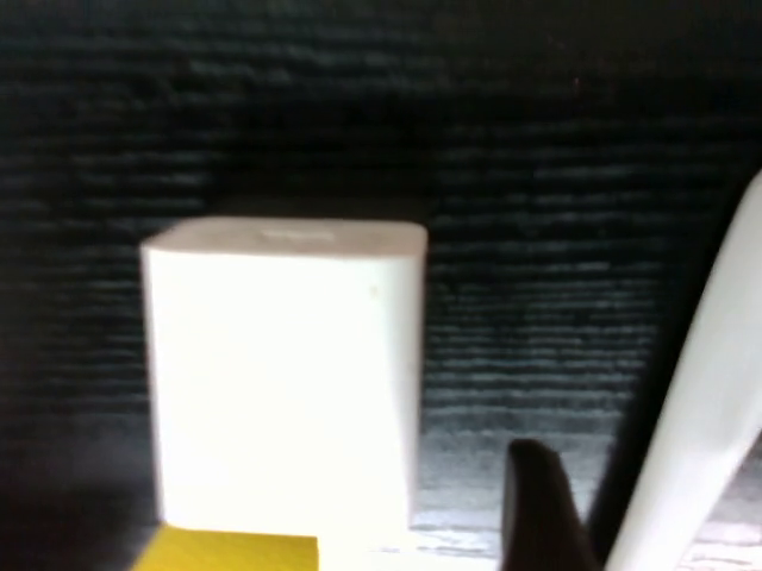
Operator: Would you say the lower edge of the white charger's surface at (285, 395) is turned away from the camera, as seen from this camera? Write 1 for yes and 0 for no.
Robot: 1
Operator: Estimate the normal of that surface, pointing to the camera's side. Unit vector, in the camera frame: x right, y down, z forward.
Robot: (-0.06, 0.25, -0.97)
